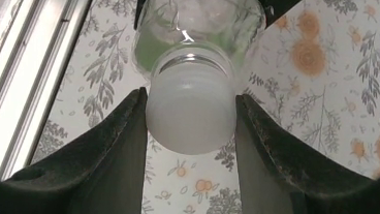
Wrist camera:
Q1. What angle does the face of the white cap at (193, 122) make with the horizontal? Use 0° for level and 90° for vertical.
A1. 41 degrees

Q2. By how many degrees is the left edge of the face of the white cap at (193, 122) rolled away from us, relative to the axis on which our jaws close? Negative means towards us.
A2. -1

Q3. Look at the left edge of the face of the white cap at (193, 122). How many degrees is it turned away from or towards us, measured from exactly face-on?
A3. 0 degrees

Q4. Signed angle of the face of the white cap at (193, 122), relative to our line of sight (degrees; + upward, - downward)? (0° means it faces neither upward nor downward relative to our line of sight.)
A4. -31

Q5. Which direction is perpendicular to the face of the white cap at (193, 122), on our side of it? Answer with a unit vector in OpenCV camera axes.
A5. (-0.01, 0.49, -0.87)

